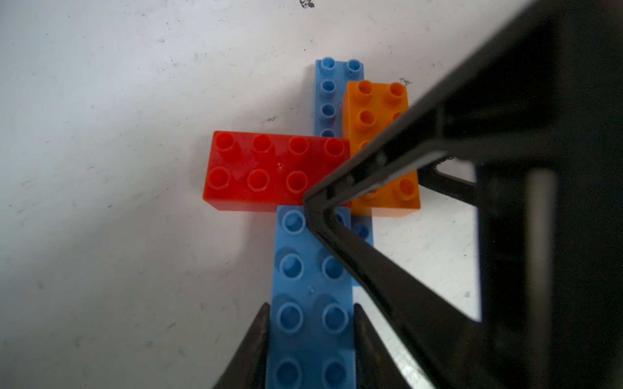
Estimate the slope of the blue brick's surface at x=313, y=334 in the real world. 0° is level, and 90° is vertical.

2°.

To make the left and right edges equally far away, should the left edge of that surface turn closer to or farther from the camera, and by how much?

Turn it farther from the camera by 7°.

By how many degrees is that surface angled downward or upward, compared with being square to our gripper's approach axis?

Up by 44°.

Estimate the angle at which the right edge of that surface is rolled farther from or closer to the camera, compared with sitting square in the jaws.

Farther by 6°.

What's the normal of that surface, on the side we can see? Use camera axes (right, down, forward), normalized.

x=0.11, y=-0.27, z=-0.96

